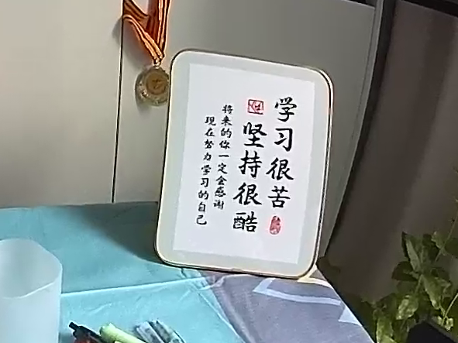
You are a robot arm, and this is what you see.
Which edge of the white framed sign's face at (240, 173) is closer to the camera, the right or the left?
The left edge.
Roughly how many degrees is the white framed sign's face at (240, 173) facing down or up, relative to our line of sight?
0 deg.
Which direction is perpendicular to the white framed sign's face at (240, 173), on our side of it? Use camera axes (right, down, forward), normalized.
[0.19, -0.01, -0.98]
